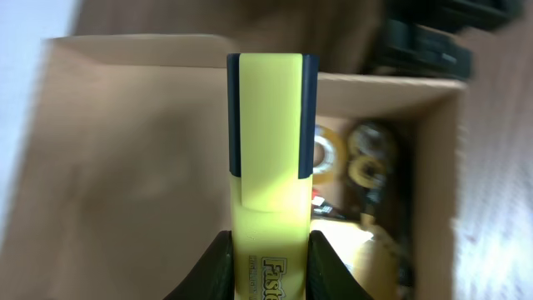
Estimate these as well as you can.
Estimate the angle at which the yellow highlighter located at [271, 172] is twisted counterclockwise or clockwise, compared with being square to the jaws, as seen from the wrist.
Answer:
2° counterclockwise
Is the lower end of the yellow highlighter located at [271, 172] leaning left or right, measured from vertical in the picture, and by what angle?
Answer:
1° right
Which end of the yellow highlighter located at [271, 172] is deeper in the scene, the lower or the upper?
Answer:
the lower end
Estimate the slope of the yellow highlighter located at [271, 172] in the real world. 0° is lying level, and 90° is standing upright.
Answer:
23°
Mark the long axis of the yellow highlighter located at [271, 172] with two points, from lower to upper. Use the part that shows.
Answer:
[273, 299] and [269, 53]
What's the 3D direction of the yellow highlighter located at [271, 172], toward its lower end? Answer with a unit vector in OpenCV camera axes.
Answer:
[0.02, 0.97, 0.25]
